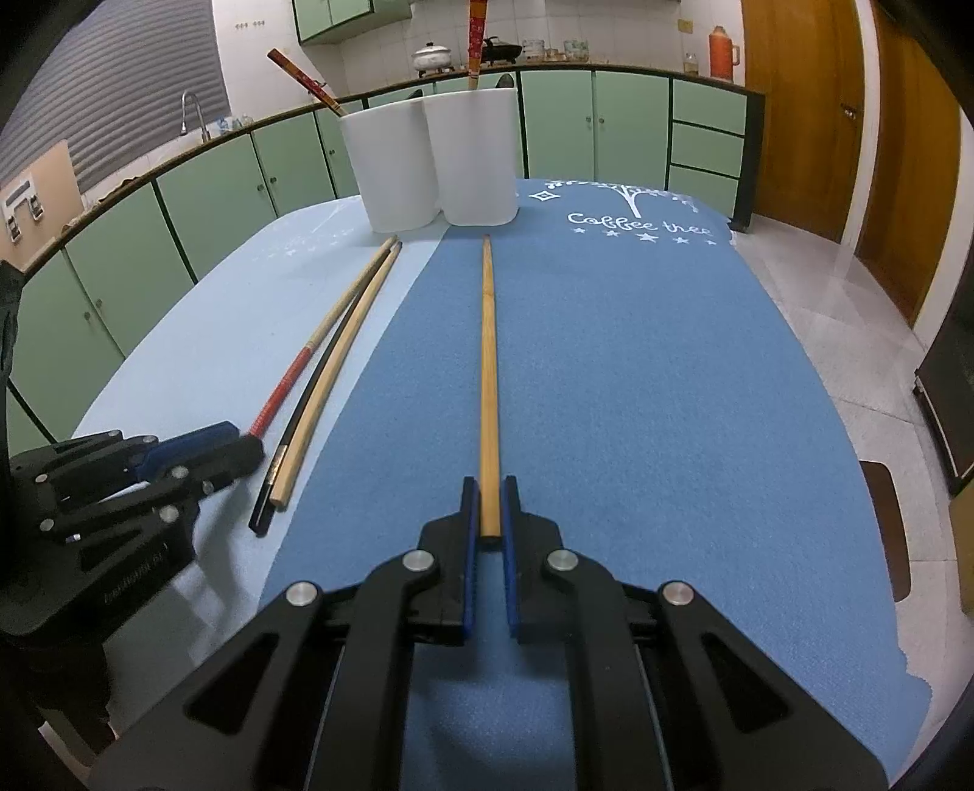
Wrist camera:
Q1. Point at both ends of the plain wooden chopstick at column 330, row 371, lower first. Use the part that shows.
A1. column 276, row 508 and column 400, row 242

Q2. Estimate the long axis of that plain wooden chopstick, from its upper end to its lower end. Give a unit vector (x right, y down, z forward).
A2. x=-0.05, y=0.73, z=-0.68

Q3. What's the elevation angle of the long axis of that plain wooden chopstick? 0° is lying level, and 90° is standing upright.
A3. 0°

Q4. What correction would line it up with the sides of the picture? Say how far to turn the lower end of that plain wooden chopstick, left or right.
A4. Turn it 25° right

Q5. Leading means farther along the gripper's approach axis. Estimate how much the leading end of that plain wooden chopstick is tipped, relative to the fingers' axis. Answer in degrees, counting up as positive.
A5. 32

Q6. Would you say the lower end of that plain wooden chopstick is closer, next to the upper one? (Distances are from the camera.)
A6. Yep

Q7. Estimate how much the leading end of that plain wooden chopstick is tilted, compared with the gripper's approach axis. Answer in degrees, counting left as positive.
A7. -3

